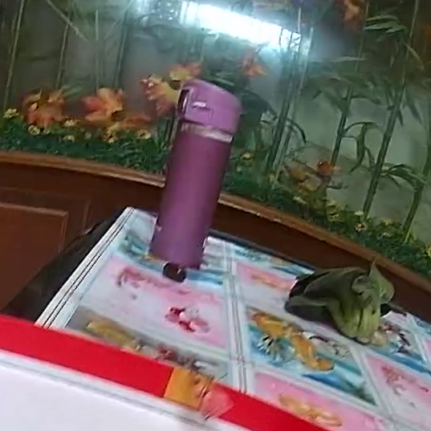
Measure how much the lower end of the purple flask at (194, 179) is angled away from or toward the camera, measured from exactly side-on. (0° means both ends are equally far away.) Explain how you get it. Ends: lower (169, 276); upper (216, 83)
Axis, upper to lower (right, down, forward): (-0.28, 0.94, 0.18)
Result: Away from the camera by 7°
